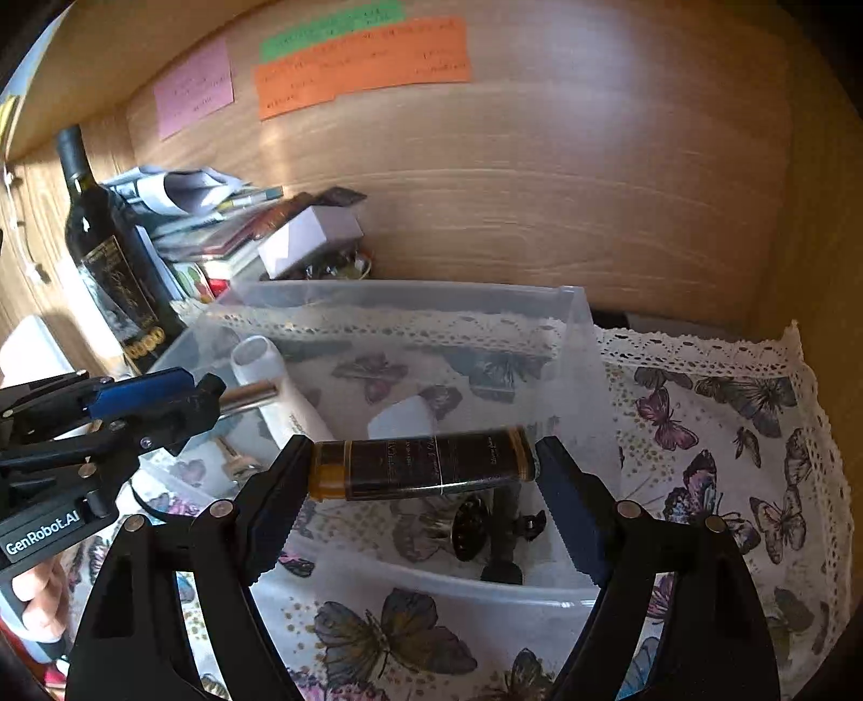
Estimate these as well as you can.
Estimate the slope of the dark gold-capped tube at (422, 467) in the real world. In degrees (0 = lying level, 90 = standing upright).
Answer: 5 deg
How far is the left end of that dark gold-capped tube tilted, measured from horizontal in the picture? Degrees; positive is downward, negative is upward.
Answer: 6
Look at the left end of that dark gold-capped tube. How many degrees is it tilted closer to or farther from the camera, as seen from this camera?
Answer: Closer by 2 deg
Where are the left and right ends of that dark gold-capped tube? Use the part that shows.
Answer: (307, 473) and (536, 451)
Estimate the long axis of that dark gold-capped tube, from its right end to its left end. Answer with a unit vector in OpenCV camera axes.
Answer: (-0.99, 0.08, -0.09)
